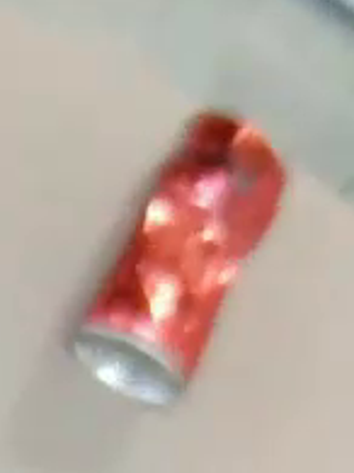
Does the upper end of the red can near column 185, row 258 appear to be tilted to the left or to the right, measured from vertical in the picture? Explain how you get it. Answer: Ends: upper column 253, row 125; lower column 113, row 390
Result: To the right
